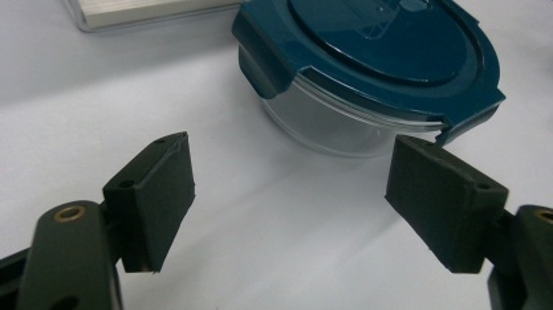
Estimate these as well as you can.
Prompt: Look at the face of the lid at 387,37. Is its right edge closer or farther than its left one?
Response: Farther

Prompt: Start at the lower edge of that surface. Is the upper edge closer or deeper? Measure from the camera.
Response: Deeper

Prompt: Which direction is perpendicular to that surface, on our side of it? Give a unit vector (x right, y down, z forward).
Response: [0.24, -0.48, -0.84]

